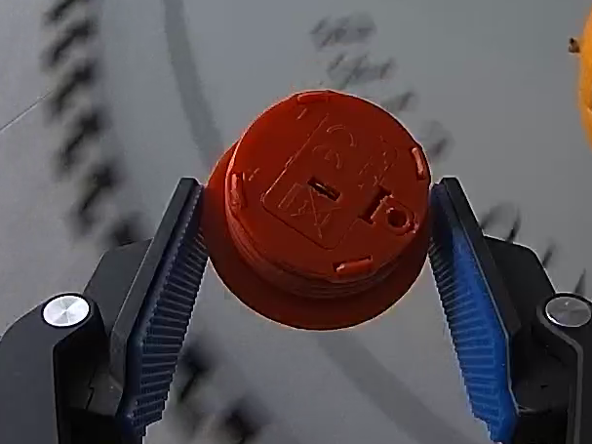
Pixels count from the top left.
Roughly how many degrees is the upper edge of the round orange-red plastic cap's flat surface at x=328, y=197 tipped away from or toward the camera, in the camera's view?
away by 18 degrees
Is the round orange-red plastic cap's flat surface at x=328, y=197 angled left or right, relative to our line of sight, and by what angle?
right by 8 degrees
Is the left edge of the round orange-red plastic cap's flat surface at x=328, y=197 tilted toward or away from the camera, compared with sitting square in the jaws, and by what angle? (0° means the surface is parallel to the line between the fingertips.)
toward by 6 degrees
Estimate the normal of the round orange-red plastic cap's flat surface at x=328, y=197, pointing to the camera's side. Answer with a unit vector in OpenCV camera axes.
[0.09, -0.26, -0.96]
